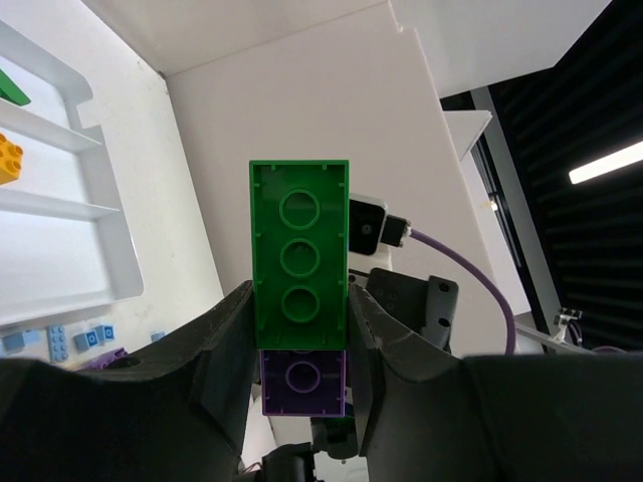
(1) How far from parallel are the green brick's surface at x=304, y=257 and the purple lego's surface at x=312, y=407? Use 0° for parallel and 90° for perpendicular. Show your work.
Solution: Normal (right, down, forward): x=-0.01, y=0.08, z=-1.00
Other normal: x=0.03, y=0.11, z=-0.99
Result: 3°
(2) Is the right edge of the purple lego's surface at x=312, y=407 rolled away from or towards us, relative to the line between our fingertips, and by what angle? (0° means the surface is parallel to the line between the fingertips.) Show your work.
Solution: Normal (right, down, forward): x=0.03, y=0.11, z=-0.99
Line between the fingertips: x=1.00, y=-0.01, z=-0.01
Result: 2° away
